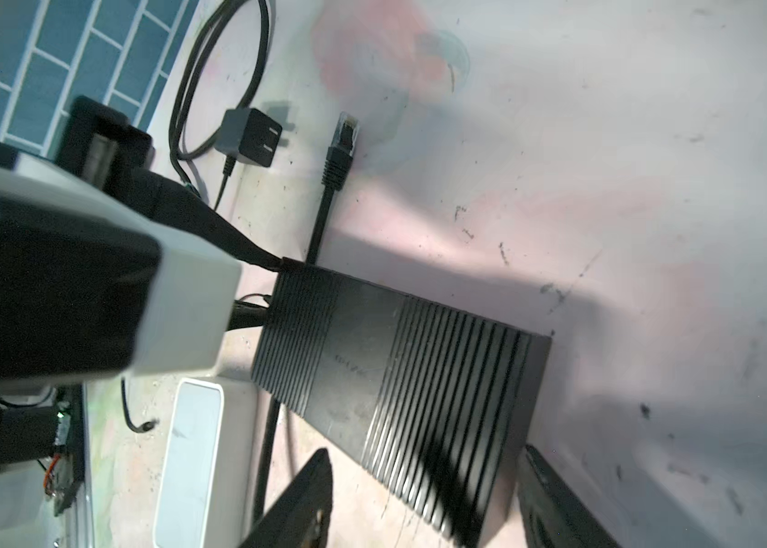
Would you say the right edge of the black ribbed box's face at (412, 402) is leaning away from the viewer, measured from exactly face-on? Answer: no
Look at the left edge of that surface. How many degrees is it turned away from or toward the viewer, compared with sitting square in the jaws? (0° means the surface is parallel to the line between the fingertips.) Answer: 31 degrees away from the viewer
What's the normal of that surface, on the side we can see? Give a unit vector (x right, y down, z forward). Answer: [-0.60, -0.19, -0.78]
